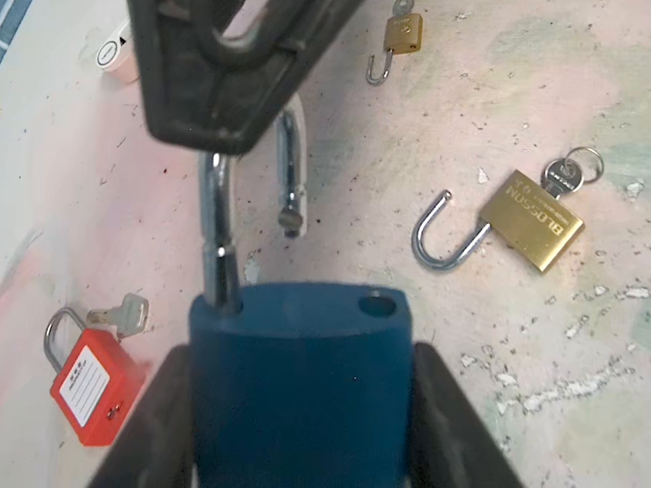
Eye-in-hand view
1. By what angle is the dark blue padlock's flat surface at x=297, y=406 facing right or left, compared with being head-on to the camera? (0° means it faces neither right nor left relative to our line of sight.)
left by 5°
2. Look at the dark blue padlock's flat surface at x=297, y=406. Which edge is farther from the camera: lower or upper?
lower
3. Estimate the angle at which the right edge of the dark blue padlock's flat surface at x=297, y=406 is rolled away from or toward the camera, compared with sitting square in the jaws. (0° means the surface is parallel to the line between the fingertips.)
toward by 5°
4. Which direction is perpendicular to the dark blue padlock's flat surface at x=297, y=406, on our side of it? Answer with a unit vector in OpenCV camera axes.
[-0.02, 0.43, -0.90]
